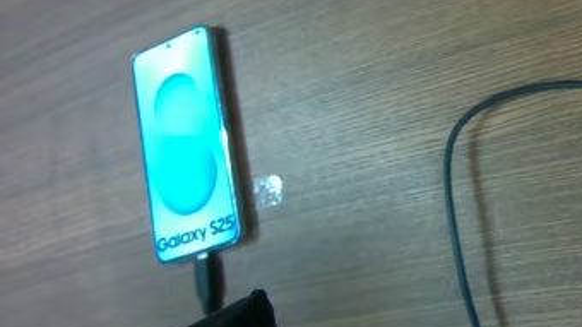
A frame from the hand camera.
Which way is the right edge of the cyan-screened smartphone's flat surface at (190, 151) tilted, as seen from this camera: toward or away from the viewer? toward
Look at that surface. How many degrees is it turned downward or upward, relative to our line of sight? 7 degrees up
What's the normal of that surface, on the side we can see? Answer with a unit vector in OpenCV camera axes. x=-0.66, y=-0.06, z=-0.75
